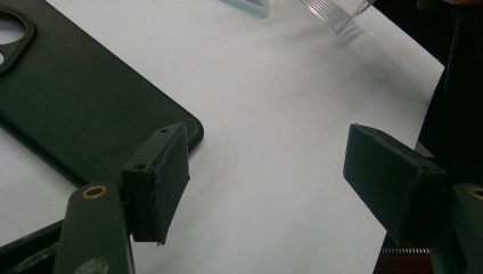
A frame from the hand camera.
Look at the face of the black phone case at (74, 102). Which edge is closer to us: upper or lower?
lower
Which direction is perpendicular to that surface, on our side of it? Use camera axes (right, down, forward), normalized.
(0.39, -0.49, -0.78)
